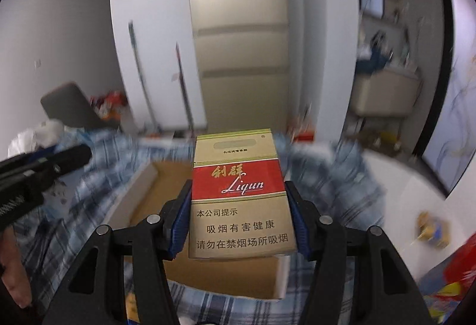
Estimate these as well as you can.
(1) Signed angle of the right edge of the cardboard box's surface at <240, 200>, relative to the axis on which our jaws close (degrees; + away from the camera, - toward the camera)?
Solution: -4
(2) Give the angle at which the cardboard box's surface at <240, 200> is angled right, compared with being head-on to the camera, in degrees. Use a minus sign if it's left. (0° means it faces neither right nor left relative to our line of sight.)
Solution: -4
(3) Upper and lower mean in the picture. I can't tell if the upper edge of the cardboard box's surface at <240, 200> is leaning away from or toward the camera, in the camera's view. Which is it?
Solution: Away.
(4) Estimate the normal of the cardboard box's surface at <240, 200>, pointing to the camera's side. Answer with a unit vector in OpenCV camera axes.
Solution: (-0.07, -0.58, -0.81)
